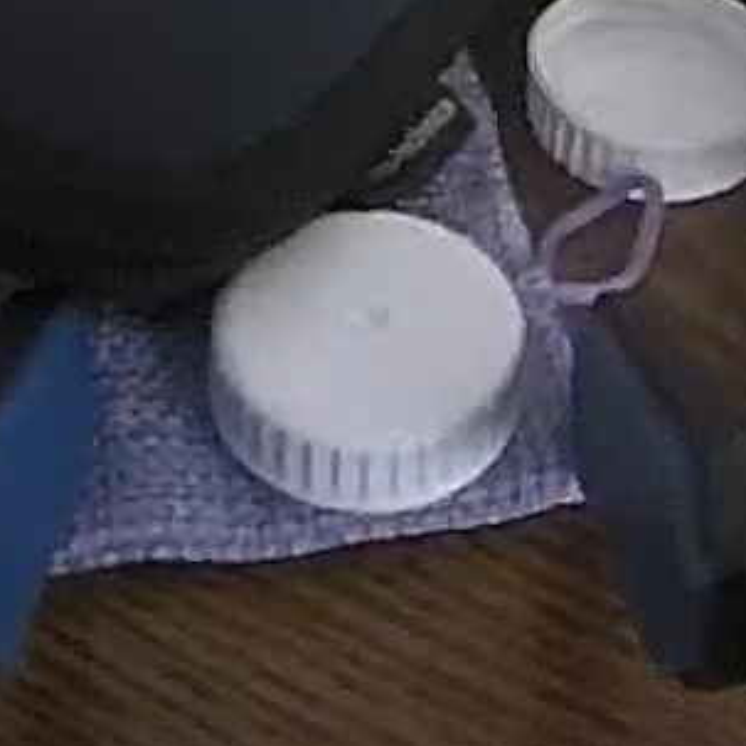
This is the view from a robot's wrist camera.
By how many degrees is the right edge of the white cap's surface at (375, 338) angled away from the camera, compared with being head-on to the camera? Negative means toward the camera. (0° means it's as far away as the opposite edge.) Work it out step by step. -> Normal (right, down, forward): [0.11, -0.53, -0.84]
Result: 8
